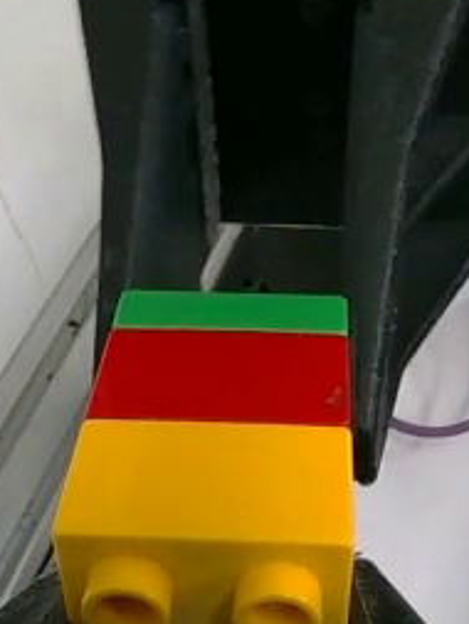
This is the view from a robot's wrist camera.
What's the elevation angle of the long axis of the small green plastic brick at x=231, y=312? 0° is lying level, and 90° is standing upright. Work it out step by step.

Ends: right x=347, y=316; left x=114, y=308
Axis, left to right (right, down, forward): (0.99, 0.03, -0.10)
Up: (0.53, -0.47, -0.71)
Result: 36 degrees.

